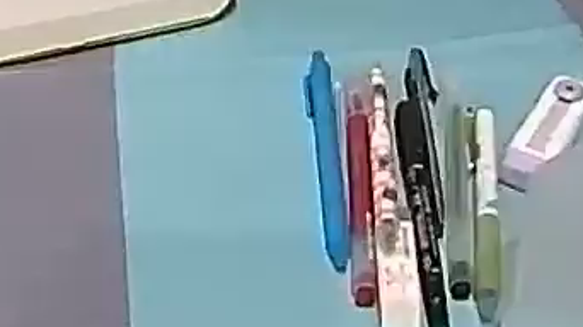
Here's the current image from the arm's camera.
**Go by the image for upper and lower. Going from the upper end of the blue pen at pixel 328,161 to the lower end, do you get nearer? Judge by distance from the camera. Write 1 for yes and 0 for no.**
1

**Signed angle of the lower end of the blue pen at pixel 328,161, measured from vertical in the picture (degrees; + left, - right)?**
-7

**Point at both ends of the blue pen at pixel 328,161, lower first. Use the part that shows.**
341,271 and 315,51

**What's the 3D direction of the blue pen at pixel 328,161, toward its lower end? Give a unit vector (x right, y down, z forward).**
x=0.05, y=0.70, z=-0.72

